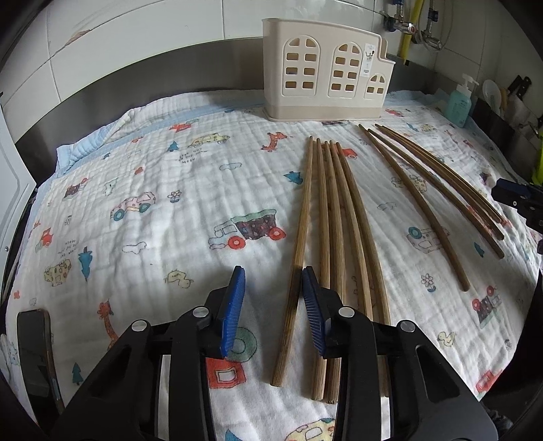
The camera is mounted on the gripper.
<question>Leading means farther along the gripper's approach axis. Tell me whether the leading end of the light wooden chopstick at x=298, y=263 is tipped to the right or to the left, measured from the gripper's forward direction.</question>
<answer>to the right</answer>
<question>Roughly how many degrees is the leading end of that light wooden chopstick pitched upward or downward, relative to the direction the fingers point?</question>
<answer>upward by 37 degrees</answer>
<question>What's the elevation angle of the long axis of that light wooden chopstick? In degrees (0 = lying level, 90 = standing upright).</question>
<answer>0 degrees</answer>
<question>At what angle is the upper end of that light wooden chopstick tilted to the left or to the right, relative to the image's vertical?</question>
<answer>to the right by 8 degrees</answer>
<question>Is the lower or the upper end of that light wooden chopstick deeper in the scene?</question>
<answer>the upper end</answer>
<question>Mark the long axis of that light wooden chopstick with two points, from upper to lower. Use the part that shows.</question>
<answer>x=311, y=136 and x=277, y=386</answer>
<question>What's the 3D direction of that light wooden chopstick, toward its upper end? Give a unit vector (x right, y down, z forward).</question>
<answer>[0.18, -0.78, 0.59]</answer>
